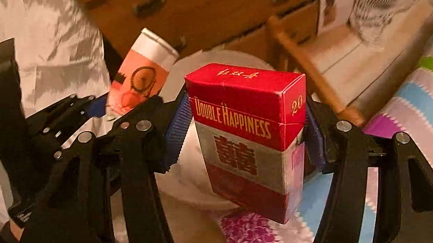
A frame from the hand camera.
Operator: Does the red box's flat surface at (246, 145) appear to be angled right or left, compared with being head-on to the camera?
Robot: left
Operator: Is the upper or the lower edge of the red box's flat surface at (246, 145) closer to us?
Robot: the upper edge
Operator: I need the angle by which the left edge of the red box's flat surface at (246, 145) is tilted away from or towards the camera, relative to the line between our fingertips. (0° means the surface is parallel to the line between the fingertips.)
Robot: away from the camera by 33°
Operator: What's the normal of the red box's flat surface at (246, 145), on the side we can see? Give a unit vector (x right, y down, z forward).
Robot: x=-0.64, y=0.48, z=-0.60
